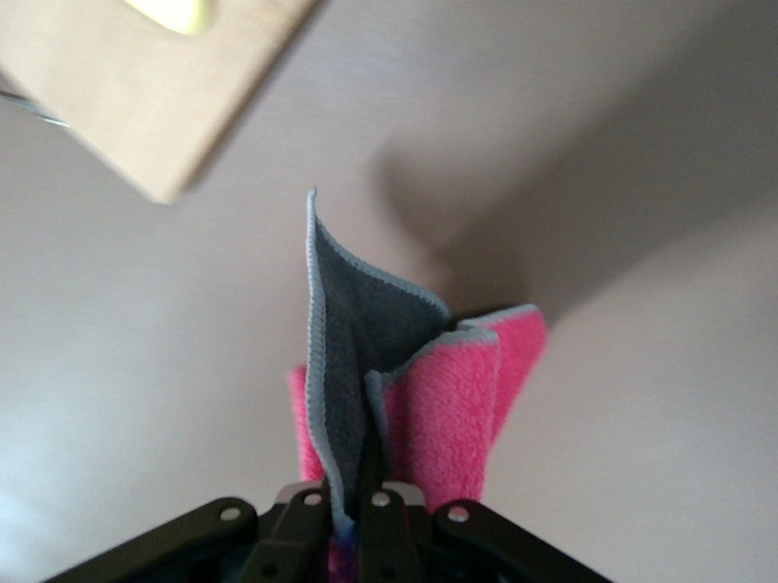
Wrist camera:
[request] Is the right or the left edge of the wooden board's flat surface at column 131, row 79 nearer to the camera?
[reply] Right
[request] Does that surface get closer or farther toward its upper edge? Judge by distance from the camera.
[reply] Closer
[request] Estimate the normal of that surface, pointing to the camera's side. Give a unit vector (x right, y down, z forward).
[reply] x=-0.16, y=0.57, z=-0.81
